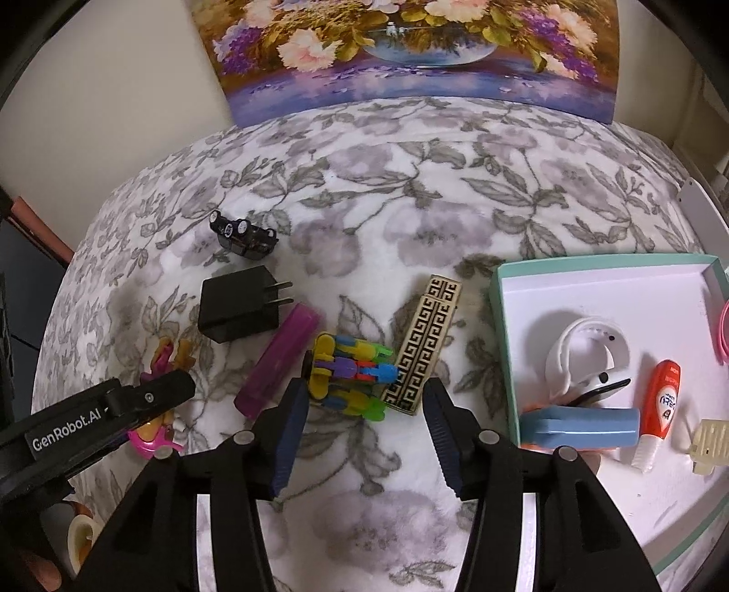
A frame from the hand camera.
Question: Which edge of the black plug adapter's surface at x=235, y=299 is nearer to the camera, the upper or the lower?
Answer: Lower.

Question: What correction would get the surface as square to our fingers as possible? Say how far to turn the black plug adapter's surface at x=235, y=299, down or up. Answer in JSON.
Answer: {"turn": "down", "degrees": 40}

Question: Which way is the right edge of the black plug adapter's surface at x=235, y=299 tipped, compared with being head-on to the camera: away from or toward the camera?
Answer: Toward.

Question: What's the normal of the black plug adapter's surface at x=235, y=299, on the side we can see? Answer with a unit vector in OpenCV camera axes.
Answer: [-0.10, -0.48, -0.87]

